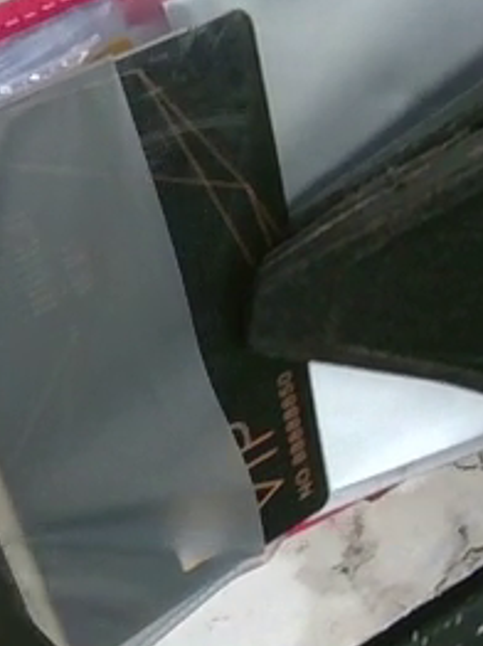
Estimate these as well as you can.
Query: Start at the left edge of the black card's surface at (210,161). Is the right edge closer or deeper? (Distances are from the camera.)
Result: Deeper
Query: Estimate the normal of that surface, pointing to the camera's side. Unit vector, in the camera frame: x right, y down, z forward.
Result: [0.52, 0.16, -0.84]
